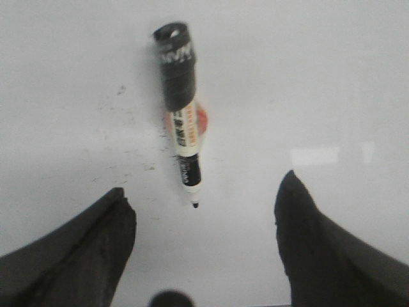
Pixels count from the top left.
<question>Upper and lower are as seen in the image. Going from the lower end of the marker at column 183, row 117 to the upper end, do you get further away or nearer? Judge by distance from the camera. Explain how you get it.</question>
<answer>Ends: upper column 172, row 22; lower column 194, row 207
Axis, lower to upper (right, down, forward): (-0.05, -0.74, -0.67)
Result: Nearer</answer>
